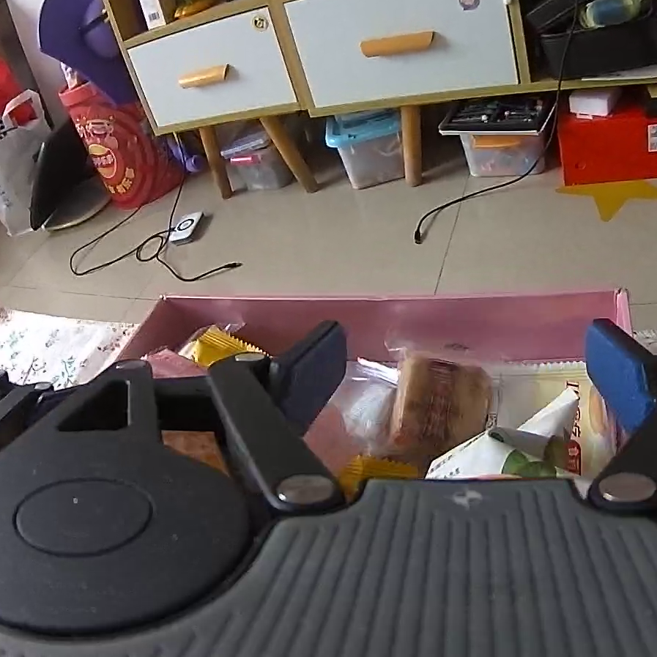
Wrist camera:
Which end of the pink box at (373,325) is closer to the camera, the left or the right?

Right.

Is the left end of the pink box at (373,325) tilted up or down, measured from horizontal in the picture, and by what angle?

Up by 2 deg.

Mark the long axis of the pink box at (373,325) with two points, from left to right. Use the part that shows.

(117,305) and (631,324)

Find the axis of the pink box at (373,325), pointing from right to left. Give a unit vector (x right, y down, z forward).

(-0.92, -0.04, 0.39)

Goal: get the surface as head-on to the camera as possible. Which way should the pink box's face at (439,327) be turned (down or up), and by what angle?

Turn it up by 35 deg.

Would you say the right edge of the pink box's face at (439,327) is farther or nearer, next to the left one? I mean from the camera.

Nearer.

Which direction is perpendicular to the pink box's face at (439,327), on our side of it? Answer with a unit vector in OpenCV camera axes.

(-0.34, 0.56, -0.75)

